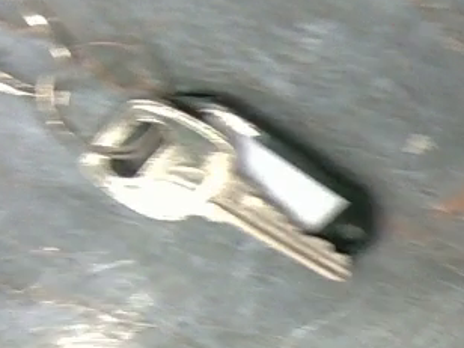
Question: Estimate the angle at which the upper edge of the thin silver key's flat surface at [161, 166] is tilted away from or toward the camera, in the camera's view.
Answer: 26° toward

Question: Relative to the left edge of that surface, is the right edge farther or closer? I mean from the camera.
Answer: closer

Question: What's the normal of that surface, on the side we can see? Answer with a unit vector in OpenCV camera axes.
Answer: (-0.22, 0.43, -0.87)

